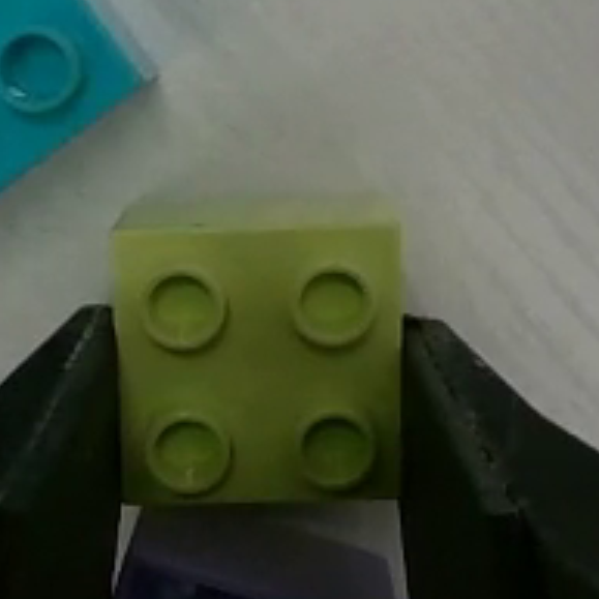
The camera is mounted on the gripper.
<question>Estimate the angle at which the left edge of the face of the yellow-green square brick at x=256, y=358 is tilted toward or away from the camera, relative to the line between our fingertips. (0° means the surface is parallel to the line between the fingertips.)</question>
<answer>2 deg away from the camera</answer>
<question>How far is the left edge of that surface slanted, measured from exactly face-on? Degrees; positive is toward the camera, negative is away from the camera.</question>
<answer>-3</answer>
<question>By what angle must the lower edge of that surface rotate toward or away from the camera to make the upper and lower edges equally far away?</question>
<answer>turn it 12 deg toward the camera</answer>
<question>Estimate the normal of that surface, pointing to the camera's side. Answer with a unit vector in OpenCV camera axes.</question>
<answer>[-0.02, 0.16, -0.99]</answer>
